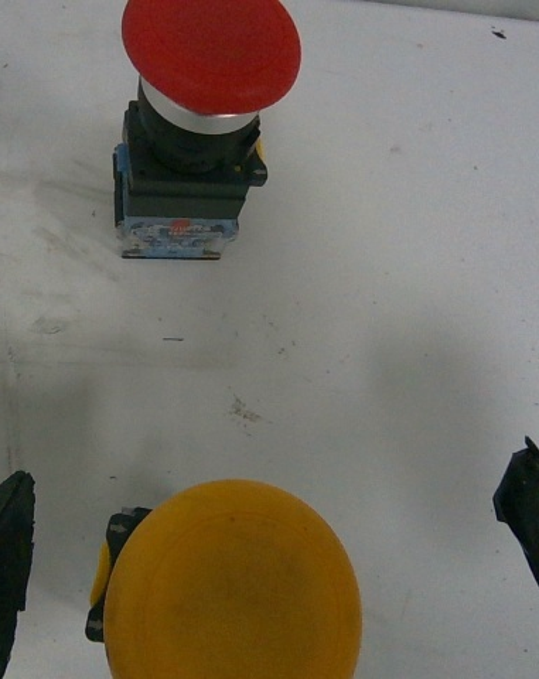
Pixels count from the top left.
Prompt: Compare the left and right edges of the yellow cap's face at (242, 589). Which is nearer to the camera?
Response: The left edge.

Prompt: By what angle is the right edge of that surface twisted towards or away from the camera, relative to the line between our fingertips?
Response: 8 degrees away from the camera.

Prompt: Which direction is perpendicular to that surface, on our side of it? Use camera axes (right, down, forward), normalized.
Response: [0.26, -0.40, -0.88]

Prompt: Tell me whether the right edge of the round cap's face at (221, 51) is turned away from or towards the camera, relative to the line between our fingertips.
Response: Away from the camera.

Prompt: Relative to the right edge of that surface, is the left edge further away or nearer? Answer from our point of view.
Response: Nearer.

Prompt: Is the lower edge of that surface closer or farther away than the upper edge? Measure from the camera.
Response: Closer.

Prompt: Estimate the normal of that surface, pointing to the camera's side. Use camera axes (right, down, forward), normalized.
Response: [0.31, -0.27, -0.91]

